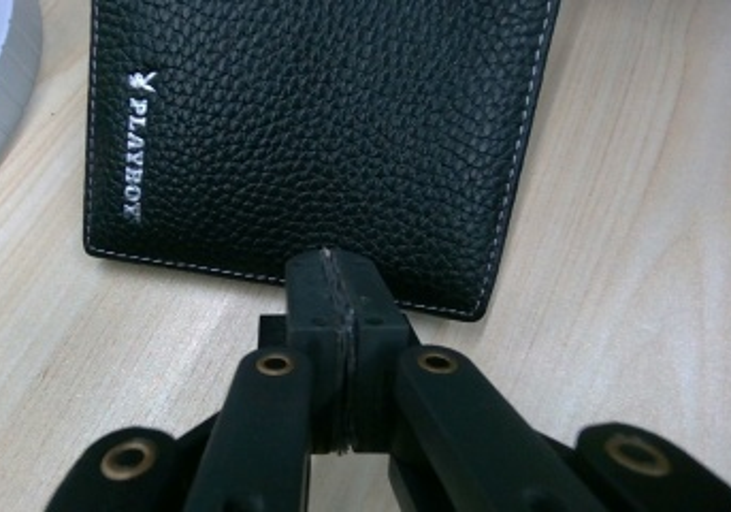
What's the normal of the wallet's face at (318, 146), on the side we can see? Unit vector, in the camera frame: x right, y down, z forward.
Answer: x=0.08, y=0.15, z=-0.98
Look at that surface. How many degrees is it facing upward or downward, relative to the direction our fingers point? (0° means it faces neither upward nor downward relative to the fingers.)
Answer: Upward by 9°.
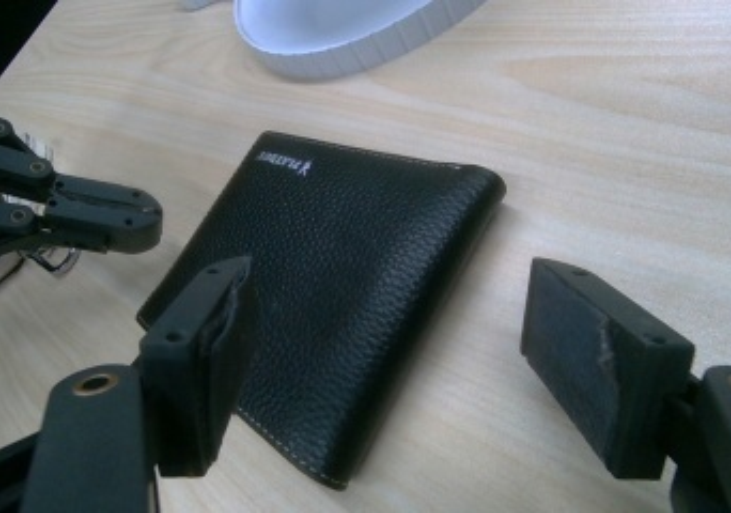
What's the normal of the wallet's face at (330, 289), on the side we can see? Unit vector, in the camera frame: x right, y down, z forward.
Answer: x=-0.43, y=-0.42, z=-0.80
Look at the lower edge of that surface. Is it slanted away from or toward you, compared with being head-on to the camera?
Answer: Toward me.
